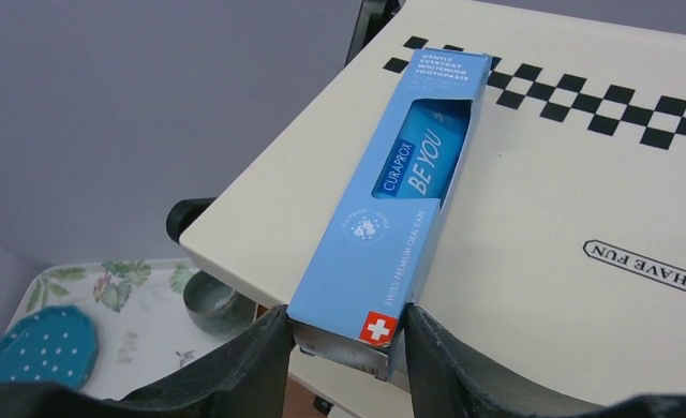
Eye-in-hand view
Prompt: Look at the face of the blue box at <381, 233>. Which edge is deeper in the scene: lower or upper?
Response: upper

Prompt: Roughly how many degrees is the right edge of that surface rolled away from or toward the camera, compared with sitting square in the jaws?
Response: 4° toward

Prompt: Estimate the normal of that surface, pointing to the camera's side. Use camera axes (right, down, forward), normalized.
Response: x=-0.09, y=-0.65, z=-0.75

